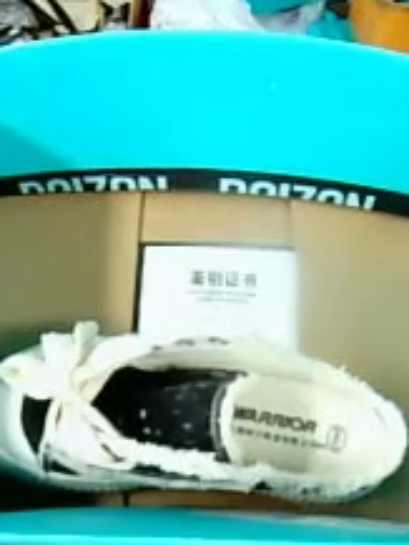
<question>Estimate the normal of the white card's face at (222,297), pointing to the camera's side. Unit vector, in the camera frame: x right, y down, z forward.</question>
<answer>x=-0.01, y=-0.45, z=-0.89</answer>
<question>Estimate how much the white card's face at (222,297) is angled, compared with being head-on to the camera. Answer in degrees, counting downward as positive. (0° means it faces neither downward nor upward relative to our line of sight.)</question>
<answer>-24</answer>
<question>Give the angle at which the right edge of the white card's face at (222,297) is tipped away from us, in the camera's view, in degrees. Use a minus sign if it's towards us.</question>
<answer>1</answer>
